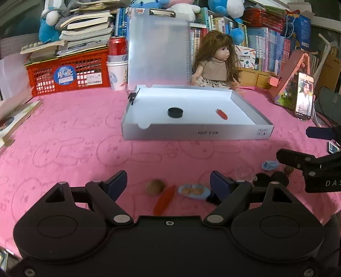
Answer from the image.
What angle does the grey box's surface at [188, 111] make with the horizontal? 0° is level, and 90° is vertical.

1°.

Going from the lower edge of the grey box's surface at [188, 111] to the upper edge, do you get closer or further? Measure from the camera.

Further.

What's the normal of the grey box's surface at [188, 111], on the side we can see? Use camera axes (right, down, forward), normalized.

[0.07, -0.80, -0.59]

